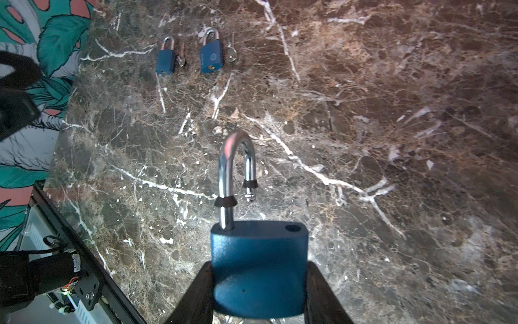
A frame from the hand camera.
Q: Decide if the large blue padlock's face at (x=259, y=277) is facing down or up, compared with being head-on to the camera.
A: Down.
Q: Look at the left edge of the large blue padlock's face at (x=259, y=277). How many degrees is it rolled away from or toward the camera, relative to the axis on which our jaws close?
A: 2 deg away.
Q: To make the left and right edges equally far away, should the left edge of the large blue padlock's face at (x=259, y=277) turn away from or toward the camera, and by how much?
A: Turn it 1 deg toward the camera.
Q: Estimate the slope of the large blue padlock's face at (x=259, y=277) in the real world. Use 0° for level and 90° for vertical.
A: 25 deg.
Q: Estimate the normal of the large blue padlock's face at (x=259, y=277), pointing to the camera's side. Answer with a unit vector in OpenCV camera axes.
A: (-0.01, 0.10, -1.00)
